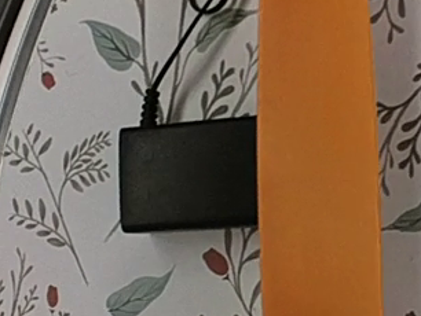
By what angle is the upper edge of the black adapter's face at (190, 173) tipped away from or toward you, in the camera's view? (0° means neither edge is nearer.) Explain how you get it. Normal (right, down, forward): (-0.25, -0.15, -0.96)
Result: away by 7°
